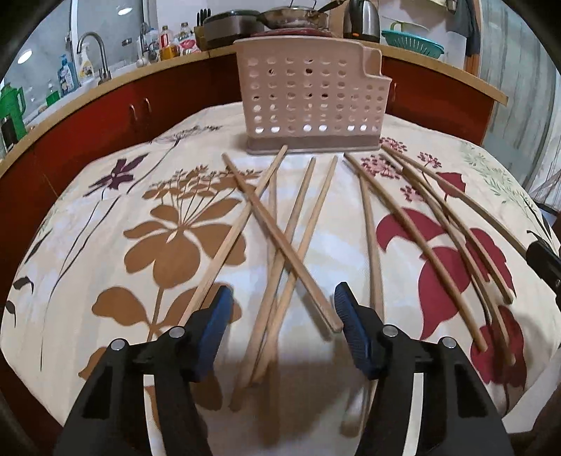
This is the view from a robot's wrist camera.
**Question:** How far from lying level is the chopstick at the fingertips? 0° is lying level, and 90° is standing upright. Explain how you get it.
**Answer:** Ends: lower (341, 331); upper (223, 154)
Axis, upper to lower (right, down, forward): [0.43, 0.62, -0.66]
Up: [-0.04, -0.68, -0.73]
Result: 3°

